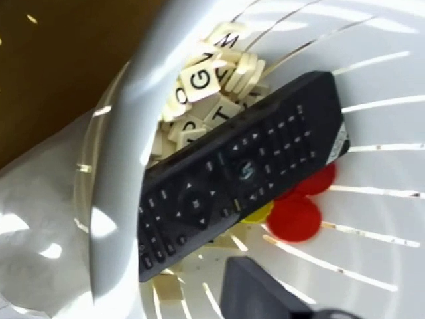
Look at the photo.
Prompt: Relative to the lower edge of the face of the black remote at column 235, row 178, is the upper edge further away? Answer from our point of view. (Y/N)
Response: N

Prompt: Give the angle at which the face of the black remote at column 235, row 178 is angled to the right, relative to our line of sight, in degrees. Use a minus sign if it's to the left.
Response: 40

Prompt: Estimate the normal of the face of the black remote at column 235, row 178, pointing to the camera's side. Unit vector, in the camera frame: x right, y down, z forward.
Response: x=0.61, y=0.12, z=-0.79

